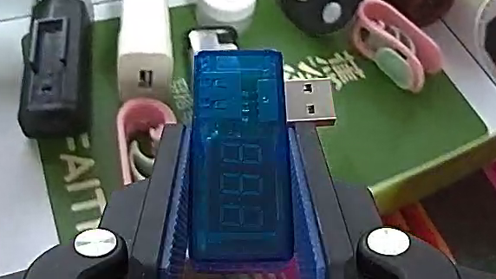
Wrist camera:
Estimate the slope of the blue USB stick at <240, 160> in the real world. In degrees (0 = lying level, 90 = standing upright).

13 degrees

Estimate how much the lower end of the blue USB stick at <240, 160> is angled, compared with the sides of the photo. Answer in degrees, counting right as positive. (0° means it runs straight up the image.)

3

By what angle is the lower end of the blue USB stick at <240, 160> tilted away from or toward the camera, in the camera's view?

toward by 17 degrees

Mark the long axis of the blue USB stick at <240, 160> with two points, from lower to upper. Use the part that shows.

<246, 270> and <234, 50>

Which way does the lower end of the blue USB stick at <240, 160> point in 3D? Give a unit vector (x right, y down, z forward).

(0.06, 0.94, -0.32)

